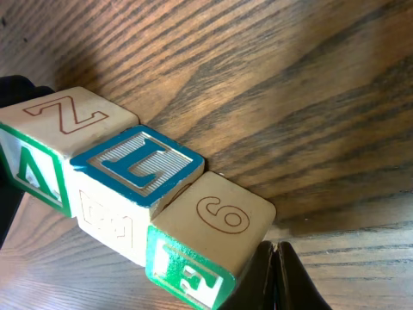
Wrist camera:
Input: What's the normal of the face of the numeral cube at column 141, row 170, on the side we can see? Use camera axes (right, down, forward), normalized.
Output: x=0.16, y=-0.72, z=-0.68
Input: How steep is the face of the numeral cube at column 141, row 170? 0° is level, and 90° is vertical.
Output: 90°.
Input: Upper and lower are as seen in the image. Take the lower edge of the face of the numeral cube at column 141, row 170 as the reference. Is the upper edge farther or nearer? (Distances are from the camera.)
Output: Farther.
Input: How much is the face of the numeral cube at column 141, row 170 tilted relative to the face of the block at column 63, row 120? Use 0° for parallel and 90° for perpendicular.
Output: 4°.
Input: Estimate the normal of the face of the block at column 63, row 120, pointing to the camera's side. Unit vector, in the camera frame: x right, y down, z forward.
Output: x=0.11, y=-0.74, z=-0.66
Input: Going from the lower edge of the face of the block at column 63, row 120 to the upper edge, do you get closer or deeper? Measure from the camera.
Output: Deeper.
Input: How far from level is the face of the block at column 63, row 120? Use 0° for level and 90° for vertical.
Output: 89°.
